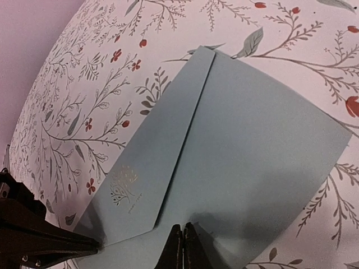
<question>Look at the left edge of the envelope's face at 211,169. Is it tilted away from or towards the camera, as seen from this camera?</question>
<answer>away</answer>
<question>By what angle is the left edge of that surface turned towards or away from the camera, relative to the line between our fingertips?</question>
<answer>29 degrees away</answer>
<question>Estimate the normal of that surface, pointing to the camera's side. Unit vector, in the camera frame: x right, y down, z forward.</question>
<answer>(-0.50, -0.26, -0.82)</answer>
